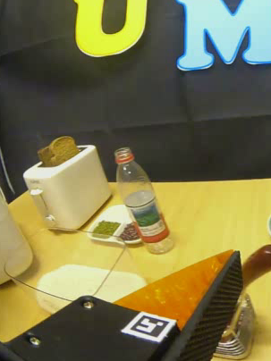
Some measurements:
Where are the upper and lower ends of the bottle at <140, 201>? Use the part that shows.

<123, 147> and <163, 253>

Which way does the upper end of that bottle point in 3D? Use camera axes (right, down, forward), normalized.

[-0.27, -0.93, -0.25]

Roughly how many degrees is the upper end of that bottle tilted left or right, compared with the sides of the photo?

left by 21°

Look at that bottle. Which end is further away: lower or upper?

lower

